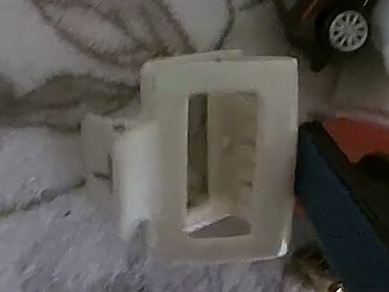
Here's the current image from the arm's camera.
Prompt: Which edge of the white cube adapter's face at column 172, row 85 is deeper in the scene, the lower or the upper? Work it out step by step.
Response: Normal (right, down, forward): x=0.18, y=0.28, z=-0.94
Result: the lower edge

